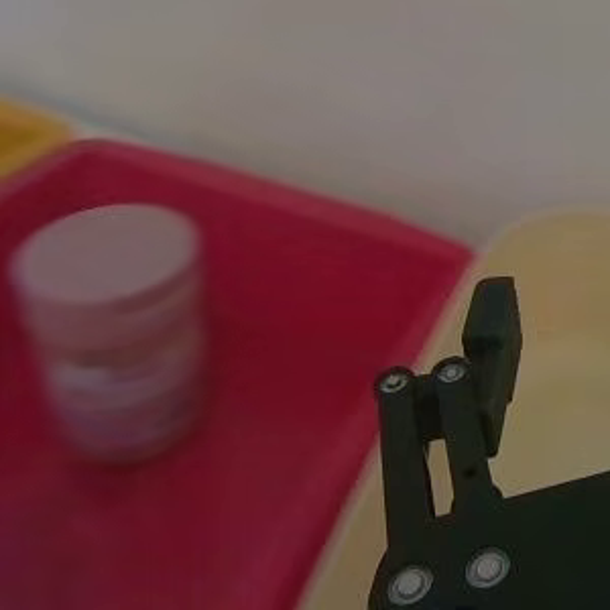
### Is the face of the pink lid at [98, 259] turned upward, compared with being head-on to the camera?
Yes

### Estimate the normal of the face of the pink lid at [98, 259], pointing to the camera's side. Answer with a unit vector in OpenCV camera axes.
(-0.04, -0.67, -0.74)

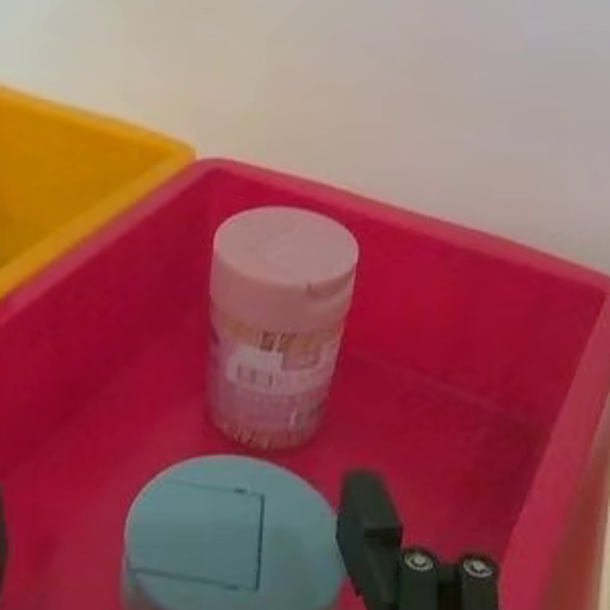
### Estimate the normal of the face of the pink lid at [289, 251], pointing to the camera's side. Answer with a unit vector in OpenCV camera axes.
(0.11, -0.77, -0.62)

